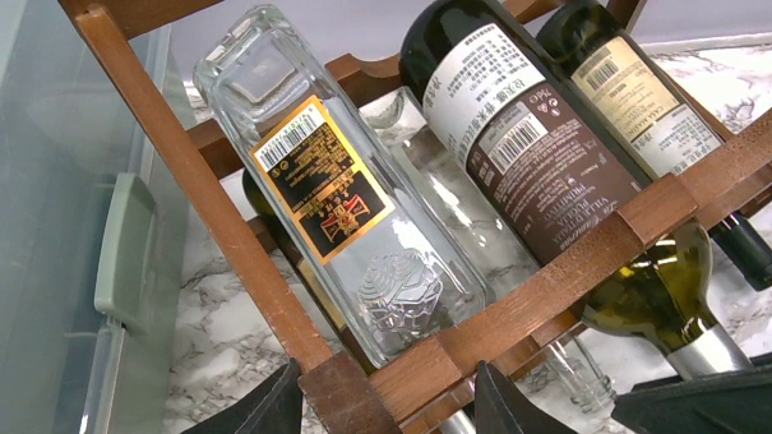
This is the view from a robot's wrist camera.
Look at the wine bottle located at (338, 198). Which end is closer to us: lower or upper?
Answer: lower
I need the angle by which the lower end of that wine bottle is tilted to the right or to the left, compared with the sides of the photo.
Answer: 33° right
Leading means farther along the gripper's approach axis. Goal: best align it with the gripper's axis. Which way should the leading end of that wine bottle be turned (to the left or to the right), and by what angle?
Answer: turn it 35° right
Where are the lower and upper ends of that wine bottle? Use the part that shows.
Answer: (432, 342) and (226, 27)
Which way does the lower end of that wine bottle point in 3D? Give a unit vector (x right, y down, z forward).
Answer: x=0.52, y=0.77, z=-0.38
